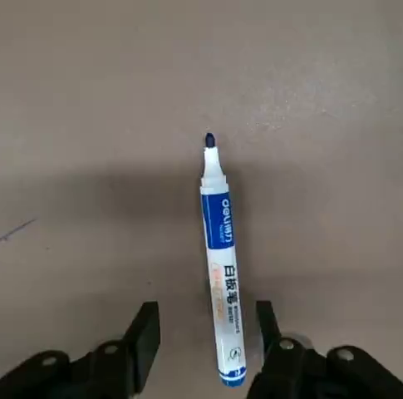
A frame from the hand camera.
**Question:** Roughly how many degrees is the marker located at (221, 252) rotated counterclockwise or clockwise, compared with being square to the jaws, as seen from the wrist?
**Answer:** 5° CCW

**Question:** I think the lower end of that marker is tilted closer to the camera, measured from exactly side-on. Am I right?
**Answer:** no

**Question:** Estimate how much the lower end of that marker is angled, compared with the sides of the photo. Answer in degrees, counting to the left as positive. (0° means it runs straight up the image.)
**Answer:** -6

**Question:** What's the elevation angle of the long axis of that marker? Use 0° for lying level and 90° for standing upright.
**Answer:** 0°

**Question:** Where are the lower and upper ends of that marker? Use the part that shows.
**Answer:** (234, 386) and (209, 133)

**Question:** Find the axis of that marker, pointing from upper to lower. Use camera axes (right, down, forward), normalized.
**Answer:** [0.10, 0.99, 0.13]

